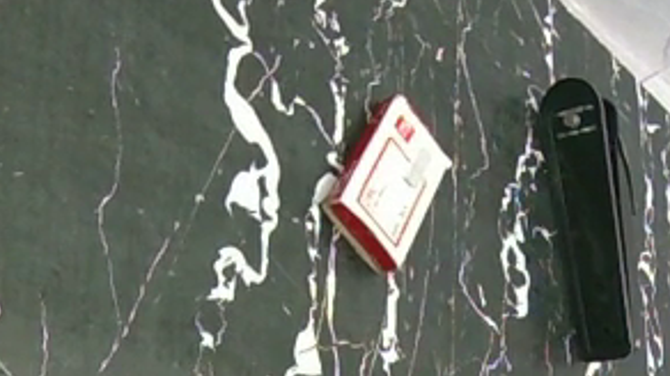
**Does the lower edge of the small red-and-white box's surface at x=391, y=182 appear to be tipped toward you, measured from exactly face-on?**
Yes.

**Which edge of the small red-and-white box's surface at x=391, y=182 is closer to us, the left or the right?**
The left edge.

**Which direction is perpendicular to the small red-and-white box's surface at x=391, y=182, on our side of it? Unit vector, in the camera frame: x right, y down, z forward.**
(0.69, -0.27, -0.67)

